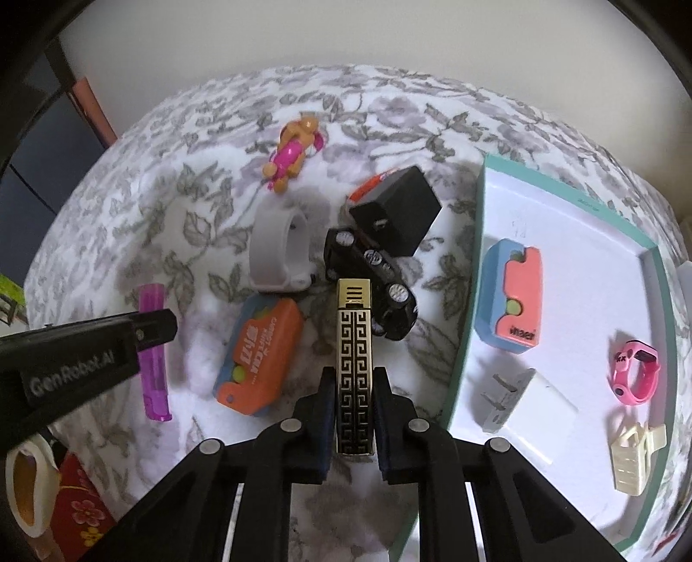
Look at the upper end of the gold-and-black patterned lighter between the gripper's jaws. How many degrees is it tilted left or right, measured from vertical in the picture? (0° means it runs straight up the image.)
0°
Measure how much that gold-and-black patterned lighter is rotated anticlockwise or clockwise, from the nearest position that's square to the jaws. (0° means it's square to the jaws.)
0°
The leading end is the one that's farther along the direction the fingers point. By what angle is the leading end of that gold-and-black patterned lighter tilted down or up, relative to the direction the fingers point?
up by 59°
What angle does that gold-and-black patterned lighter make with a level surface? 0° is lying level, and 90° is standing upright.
5°
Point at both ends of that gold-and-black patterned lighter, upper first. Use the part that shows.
x=354, y=278 and x=355, y=454
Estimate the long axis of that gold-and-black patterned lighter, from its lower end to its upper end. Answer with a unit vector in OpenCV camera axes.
(0.01, -0.93, 0.36)
